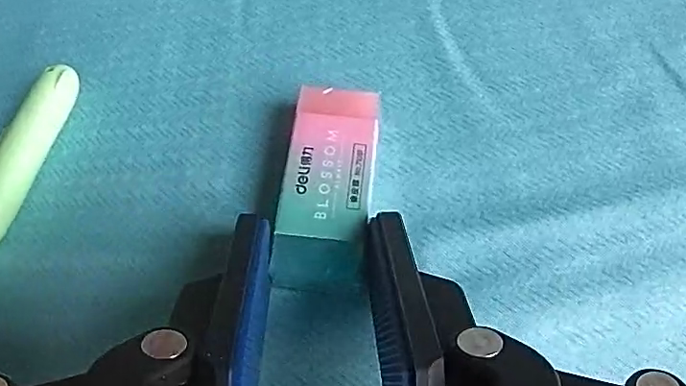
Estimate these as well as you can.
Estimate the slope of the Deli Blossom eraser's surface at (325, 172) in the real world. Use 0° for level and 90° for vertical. 8 deg
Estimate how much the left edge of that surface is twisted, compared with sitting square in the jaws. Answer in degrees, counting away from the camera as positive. 0
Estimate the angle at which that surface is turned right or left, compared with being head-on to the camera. 1 deg right
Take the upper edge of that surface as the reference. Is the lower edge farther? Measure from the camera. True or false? false
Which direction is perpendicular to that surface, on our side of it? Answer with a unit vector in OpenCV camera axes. (0.04, -0.49, -0.87)
